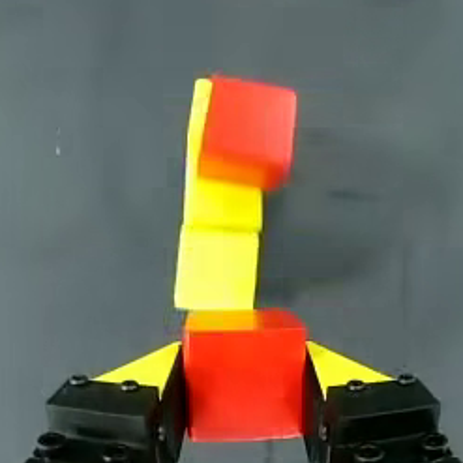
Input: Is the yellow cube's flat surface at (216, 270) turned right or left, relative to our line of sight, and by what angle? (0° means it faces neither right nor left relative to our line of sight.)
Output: 4° right
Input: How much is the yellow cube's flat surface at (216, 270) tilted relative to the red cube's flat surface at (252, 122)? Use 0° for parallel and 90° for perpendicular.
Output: 3°
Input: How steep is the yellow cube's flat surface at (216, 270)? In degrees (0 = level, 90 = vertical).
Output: 2°
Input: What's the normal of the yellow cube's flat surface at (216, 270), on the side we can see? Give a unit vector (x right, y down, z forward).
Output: (0.11, -0.10, -0.99)
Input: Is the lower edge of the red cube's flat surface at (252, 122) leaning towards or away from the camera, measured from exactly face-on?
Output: towards
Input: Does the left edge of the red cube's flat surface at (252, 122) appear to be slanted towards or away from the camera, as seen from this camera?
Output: towards
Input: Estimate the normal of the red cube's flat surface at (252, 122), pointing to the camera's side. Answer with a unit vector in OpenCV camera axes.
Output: (0.09, -0.14, -0.99)
